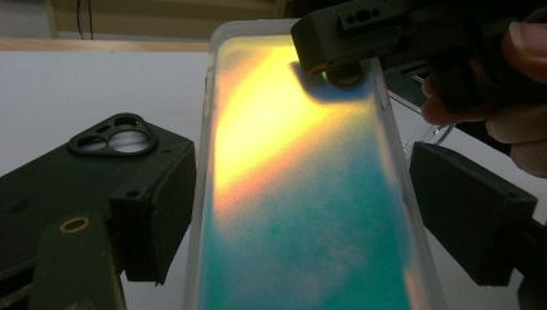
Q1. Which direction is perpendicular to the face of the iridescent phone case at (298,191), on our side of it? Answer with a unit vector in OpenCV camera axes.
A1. [-0.01, -0.44, -0.90]

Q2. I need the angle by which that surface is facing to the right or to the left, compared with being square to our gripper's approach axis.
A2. To the left by 1°.

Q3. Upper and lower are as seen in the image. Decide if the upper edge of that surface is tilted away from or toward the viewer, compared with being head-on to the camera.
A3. Away from the viewer.

